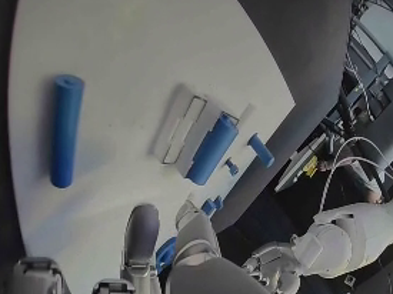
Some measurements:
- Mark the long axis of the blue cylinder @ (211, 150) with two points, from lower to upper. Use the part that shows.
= (193, 182) and (231, 119)
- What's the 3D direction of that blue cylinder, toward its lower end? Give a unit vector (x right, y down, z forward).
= [-0.49, 0.76, 0.42]
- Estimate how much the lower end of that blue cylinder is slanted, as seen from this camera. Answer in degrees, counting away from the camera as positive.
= 24
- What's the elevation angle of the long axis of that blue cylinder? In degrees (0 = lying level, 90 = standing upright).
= 2°
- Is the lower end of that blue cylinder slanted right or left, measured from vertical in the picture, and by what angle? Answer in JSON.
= {"direction": "left", "degrees": 31}
